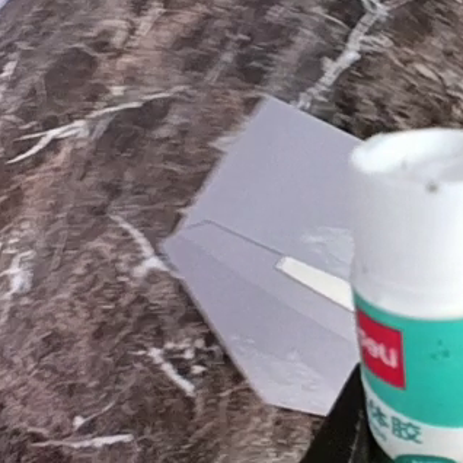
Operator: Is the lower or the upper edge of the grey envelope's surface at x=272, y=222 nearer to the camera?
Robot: the lower edge
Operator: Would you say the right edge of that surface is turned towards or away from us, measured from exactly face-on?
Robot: towards us
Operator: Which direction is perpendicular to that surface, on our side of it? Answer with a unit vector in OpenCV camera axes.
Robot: x=-0.34, y=-0.25, z=-0.90
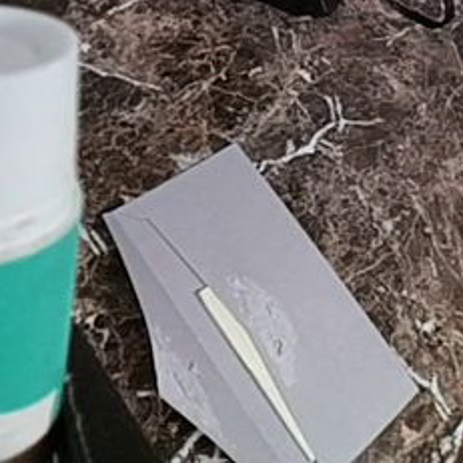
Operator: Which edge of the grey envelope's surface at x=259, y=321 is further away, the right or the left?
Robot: the right edge
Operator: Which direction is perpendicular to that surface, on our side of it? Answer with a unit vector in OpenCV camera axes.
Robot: x=0.42, y=-0.41, z=-0.81
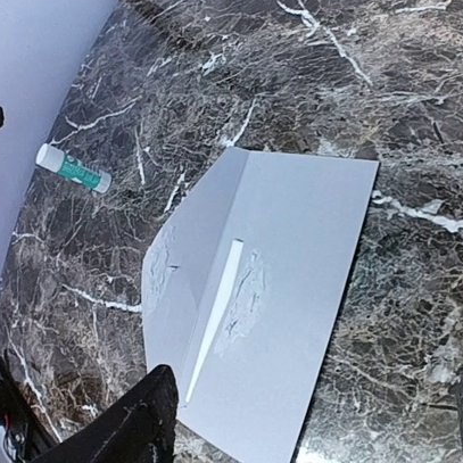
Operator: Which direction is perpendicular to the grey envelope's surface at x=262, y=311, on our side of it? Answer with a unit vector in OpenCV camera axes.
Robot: x=-0.63, y=-0.27, z=-0.73
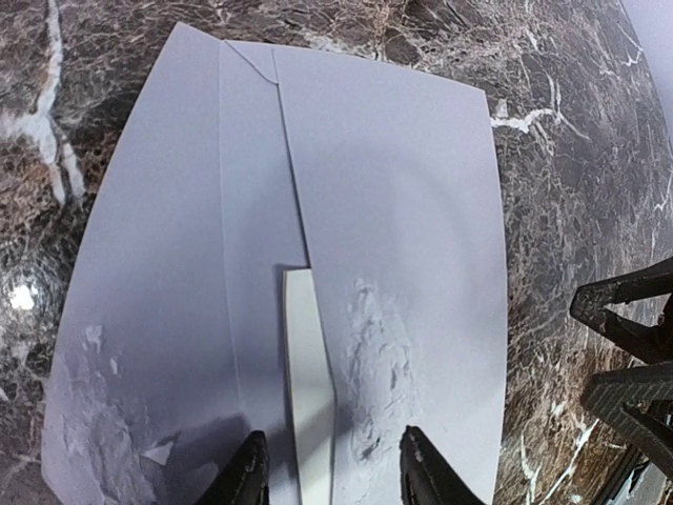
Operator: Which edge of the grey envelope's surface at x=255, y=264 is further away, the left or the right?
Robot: the right edge
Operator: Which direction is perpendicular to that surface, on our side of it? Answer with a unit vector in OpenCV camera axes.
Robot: x=0.44, y=-0.04, z=-0.90
